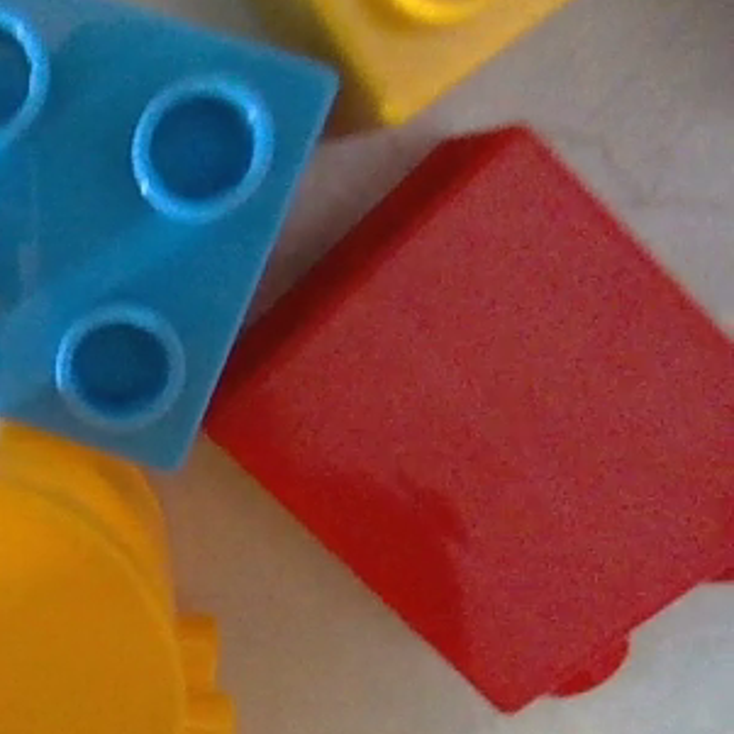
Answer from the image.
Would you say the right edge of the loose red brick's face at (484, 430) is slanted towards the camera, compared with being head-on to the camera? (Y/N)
N
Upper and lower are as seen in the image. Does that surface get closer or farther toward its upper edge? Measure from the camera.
Closer.
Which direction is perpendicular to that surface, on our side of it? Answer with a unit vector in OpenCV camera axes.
(0.25, 0.16, -0.95)
